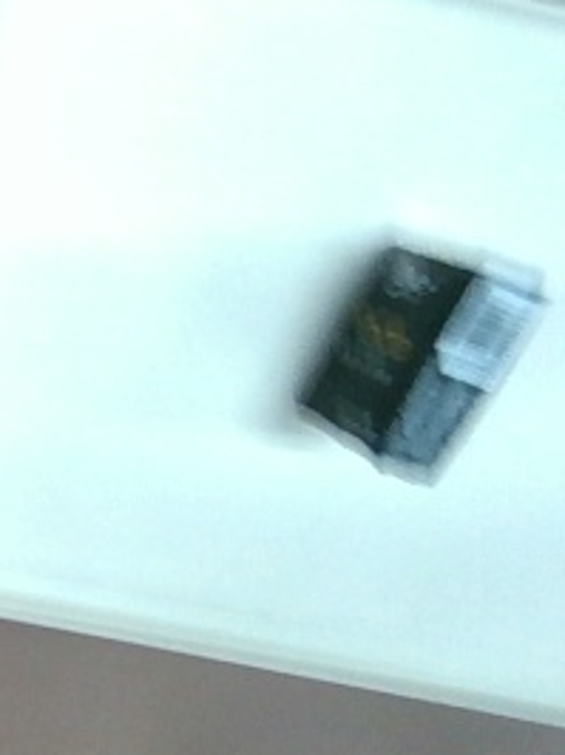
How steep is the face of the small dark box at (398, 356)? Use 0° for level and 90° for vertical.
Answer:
85 degrees
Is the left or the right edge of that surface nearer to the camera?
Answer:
the right edge
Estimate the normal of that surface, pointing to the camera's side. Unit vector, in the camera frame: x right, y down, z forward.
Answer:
x=-0.71, y=-0.32, z=-0.62
